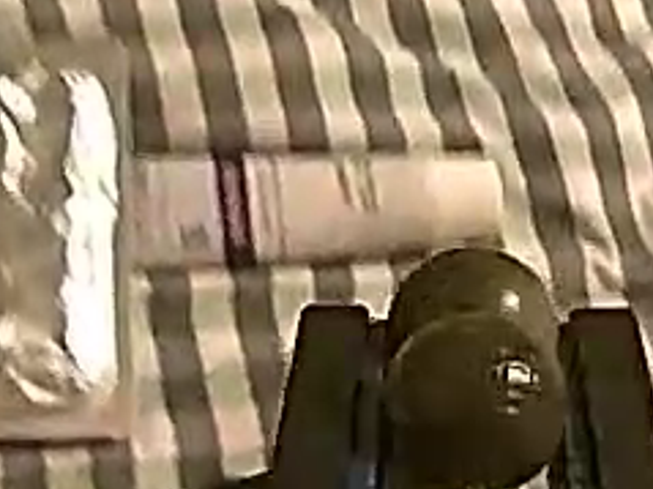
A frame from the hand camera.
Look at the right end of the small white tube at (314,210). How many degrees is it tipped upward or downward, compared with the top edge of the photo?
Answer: 3 degrees upward
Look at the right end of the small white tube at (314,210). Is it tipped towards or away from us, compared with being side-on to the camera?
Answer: Away from us
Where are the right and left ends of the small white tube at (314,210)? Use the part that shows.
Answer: (499,201) and (128,217)
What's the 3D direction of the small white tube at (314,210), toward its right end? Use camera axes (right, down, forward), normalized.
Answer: [0.99, -0.05, 0.16]
